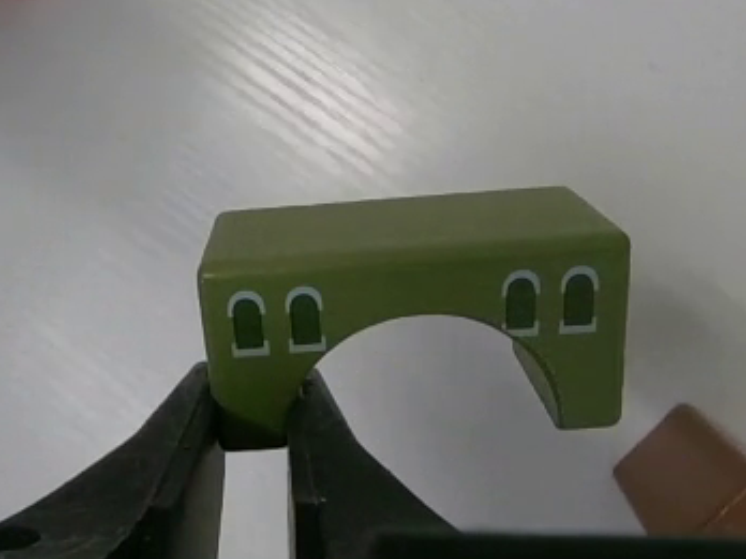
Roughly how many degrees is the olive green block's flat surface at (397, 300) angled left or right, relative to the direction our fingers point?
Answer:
1 degree left
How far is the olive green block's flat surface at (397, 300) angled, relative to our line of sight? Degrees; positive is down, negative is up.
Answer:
20
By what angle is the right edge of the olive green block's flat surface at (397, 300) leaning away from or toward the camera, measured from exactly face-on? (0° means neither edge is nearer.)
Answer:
6 degrees away
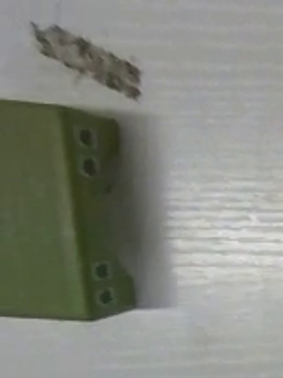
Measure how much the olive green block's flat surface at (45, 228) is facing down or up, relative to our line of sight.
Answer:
4 degrees down
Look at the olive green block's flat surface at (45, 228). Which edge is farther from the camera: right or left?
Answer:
left
